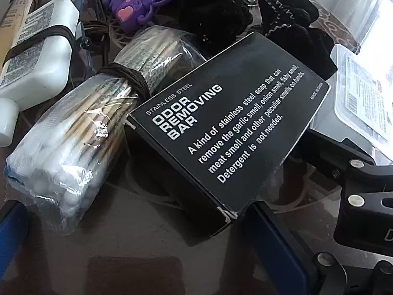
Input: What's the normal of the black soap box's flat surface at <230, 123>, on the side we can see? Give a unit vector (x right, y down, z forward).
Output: [0.19, -0.49, -0.85]
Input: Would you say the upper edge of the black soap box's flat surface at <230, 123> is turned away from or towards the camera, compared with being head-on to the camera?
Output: away from the camera
